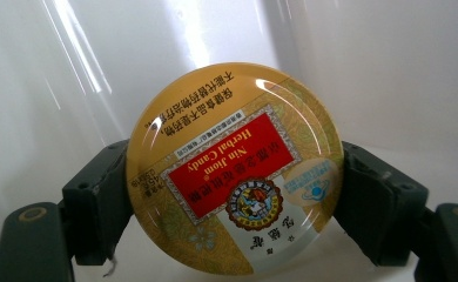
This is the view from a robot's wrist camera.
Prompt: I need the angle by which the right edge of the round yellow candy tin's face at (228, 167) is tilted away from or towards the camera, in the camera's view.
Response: Away from the camera by 6 deg.

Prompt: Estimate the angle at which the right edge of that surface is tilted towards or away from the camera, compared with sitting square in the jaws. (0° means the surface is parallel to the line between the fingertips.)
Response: Away from the camera by 2 deg.

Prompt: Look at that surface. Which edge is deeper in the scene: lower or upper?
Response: The lower edge.

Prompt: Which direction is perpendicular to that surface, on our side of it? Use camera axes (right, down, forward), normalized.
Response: [0.11, 0.19, -0.98]

